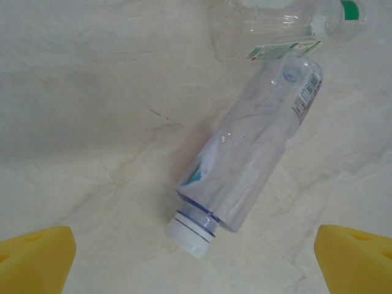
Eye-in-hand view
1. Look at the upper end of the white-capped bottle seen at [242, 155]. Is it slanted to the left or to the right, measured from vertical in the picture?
right
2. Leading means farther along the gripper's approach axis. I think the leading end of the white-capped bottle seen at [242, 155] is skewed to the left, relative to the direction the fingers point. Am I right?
nope
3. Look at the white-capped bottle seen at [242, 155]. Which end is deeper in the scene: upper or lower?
upper
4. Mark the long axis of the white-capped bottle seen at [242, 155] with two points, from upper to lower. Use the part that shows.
[306, 56] and [182, 247]
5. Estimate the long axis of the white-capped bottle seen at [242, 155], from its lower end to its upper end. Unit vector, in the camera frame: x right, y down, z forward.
[0.56, -0.79, 0.26]
